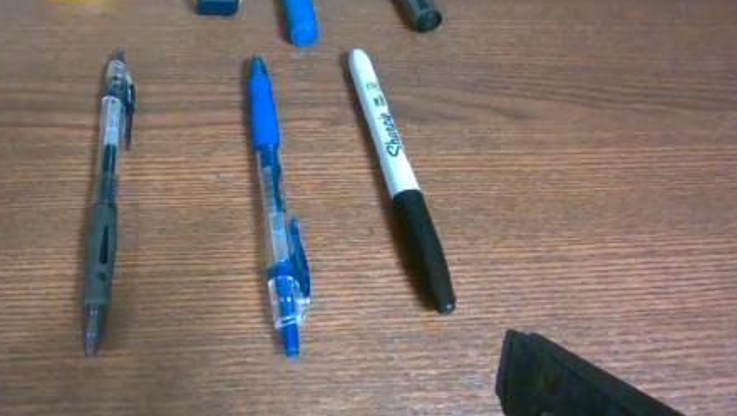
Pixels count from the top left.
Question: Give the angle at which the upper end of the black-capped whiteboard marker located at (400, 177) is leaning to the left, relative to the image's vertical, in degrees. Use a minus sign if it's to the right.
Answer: 19

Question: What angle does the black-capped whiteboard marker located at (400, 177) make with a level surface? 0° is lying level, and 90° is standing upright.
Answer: 2 deg

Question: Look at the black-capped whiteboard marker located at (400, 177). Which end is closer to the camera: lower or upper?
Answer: lower

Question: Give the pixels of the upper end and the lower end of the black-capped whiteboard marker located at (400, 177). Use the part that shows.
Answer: (354, 49) and (447, 312)

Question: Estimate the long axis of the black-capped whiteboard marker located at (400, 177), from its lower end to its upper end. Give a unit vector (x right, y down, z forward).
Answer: x=-0.26, y=-0.88, z=0.41

